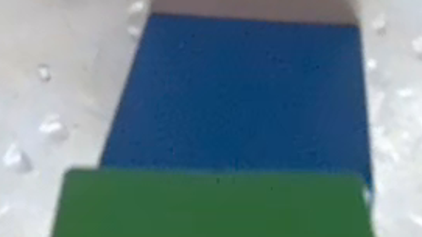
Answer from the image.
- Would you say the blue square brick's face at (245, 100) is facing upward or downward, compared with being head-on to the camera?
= Up
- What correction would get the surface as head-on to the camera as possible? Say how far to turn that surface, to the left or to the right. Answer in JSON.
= {"turn": "left", "degrees": 5}
